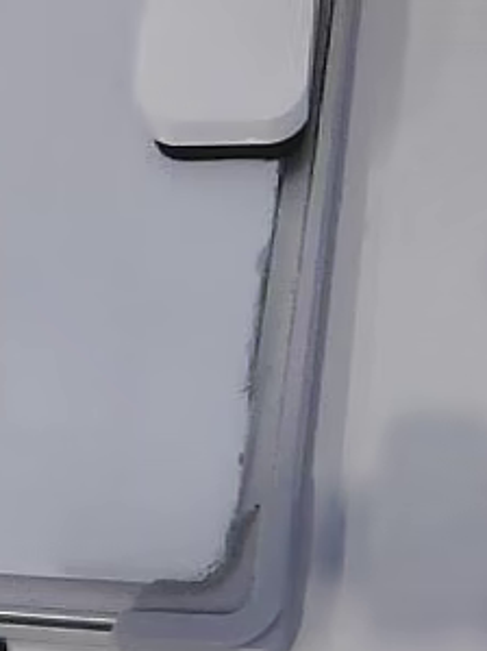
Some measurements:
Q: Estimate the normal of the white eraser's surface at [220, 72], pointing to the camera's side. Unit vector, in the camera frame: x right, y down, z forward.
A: (-0.15, -0.48, -0.87)
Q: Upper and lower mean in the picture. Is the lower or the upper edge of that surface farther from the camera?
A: Upper
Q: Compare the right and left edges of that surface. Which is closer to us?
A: Right
